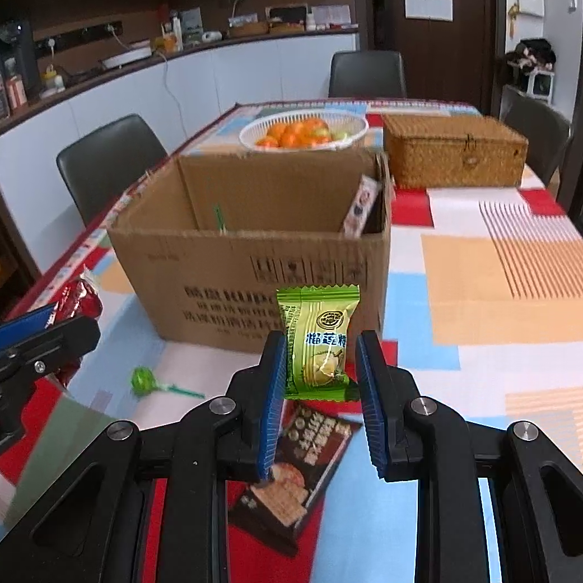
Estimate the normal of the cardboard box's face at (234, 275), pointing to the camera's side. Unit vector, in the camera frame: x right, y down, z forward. [-0.21, 0.72, -0.66]
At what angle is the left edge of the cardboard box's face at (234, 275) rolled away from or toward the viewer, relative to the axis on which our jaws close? Away by 9°.
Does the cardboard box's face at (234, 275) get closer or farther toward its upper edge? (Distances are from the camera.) Closer.
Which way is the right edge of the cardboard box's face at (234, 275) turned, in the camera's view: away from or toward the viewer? Toward.
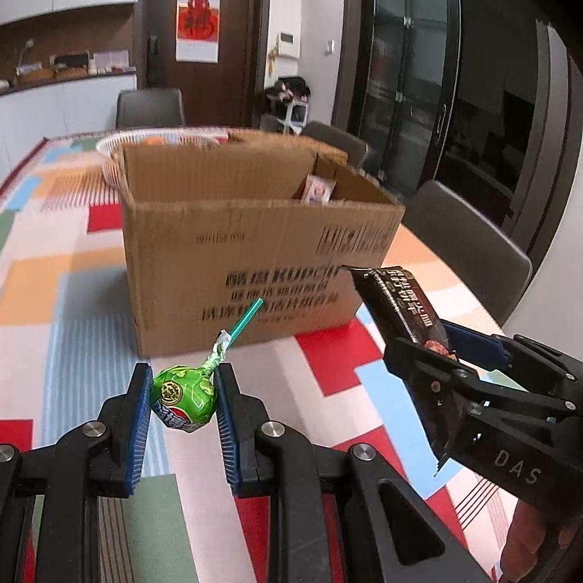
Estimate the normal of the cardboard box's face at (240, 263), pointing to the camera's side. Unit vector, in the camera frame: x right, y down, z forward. [0.42, 0.68, -0.60]
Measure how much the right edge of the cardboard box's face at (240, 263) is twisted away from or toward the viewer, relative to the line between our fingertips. Away by 10°.
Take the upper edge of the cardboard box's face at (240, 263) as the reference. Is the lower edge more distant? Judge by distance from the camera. Yep.
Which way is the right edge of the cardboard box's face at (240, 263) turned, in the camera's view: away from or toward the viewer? Away.
